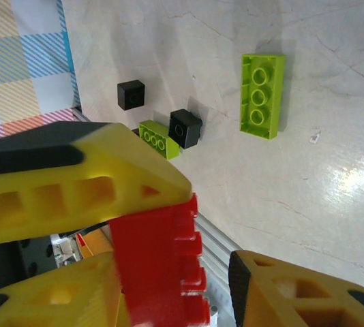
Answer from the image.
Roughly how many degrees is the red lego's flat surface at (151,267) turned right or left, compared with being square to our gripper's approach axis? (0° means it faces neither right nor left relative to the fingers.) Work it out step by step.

Normal (right, down, forward): [-0.06, 0.24, -0.97]
Fingers: [-0.03, -0.44, 0.90]
Result: 5 degrees left

